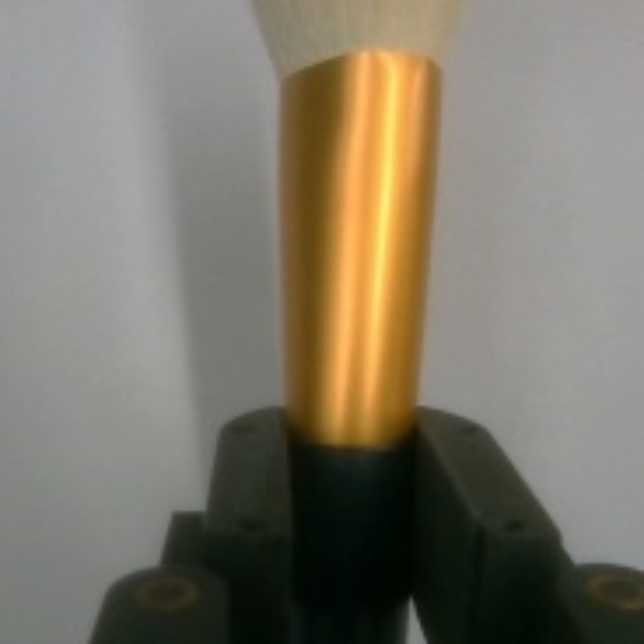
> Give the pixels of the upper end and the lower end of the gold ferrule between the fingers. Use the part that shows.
column 369, row 53 and column 349, row 445
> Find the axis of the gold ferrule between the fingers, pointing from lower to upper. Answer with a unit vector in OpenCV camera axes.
[0.04, -1.00, -0.03]
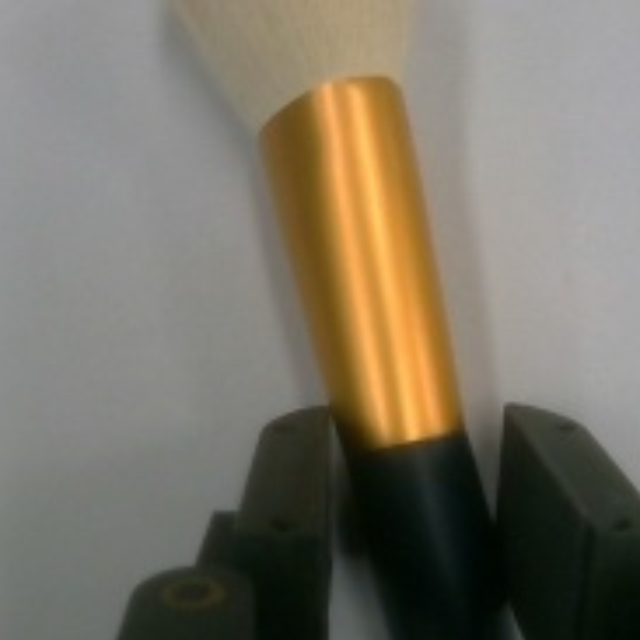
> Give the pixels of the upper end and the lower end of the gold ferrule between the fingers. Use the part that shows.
column 326, row 83 and column 401, row 443
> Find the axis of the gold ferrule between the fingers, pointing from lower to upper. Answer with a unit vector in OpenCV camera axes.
[-0.21, -0.98, 0.06]
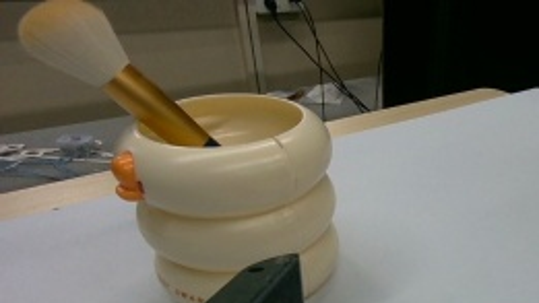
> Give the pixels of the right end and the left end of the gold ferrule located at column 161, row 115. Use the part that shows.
column 205, row 148 and column 112, row 78
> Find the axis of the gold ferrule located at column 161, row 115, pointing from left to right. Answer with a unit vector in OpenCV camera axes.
[0.74, 0.63, 0.23]
